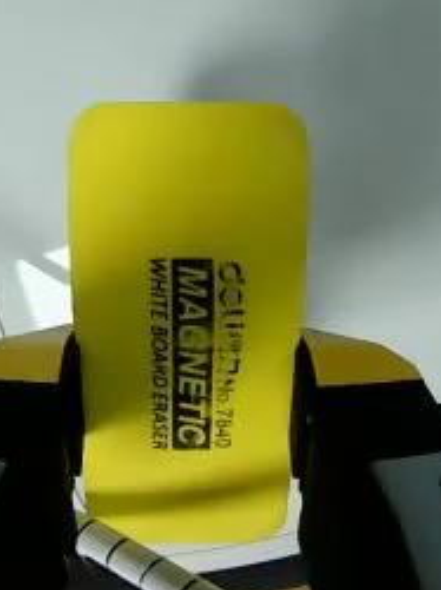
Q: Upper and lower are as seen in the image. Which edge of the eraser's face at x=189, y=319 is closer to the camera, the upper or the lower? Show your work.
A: Normal (right, down, forward): x=0.08, y=0.20, z=-0.98
Result: the upper edge
